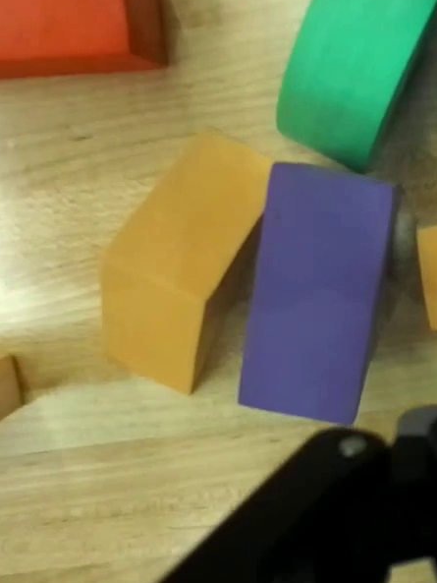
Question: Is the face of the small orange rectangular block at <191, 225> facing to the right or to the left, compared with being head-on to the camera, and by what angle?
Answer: right by 3 deg

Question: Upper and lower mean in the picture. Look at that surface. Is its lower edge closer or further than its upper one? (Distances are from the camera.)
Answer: closer

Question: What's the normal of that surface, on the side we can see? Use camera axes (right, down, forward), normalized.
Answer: x=0.06, y=-0.53, z=-0.85

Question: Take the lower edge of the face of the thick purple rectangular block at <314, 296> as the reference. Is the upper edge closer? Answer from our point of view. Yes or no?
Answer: yes

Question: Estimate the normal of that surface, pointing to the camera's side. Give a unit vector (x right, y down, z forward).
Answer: x=-0.26, y=0.14, z=-0.96

